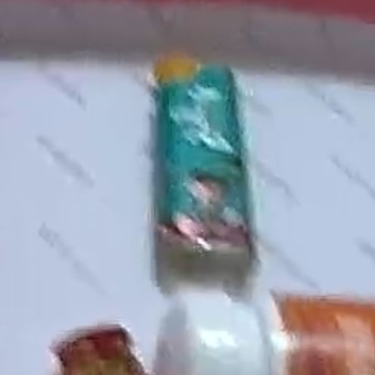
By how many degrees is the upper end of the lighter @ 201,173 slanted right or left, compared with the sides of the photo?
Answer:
4° left
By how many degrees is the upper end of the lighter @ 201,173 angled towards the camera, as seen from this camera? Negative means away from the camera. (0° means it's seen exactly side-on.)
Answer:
-50
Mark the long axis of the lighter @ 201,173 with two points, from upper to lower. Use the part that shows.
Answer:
191,58 and 209,289
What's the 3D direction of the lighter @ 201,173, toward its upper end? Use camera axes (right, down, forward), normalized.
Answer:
[-0.03, -0.66, 0.75]
